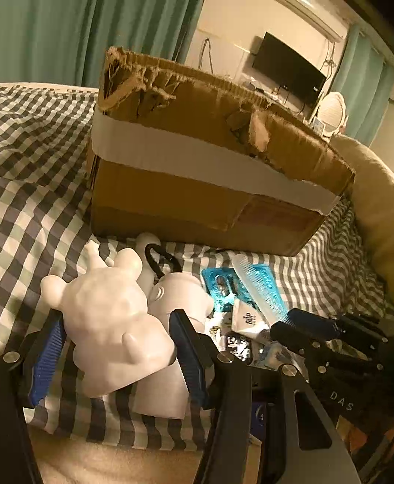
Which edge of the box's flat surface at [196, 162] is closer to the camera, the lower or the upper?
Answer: Upper
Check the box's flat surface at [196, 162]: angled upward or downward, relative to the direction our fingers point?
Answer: Down
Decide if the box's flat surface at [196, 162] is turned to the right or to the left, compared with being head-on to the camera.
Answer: Right
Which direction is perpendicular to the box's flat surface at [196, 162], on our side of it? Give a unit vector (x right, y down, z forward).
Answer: (0.21, 0.80, -0.56)
